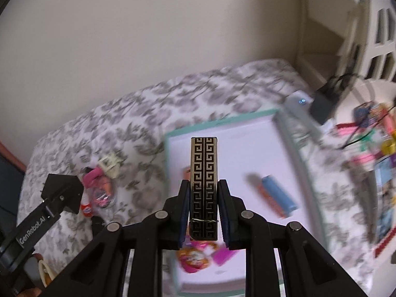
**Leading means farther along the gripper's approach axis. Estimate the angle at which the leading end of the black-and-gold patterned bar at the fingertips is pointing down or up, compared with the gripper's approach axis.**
Up by 56 degrees.

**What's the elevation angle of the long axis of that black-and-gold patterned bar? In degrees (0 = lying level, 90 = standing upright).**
13 degrees.

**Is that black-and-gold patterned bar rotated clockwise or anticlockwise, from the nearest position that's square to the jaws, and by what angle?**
Clockwise by 2 degrees.

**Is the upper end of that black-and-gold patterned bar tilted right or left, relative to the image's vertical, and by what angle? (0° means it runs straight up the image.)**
Right by 2 degrees.

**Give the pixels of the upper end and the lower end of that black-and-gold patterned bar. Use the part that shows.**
(x=204, y=136) and (x=201, y=240)

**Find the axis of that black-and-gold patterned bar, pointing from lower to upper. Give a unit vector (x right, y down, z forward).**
(0.04, -0.96, 0.29)

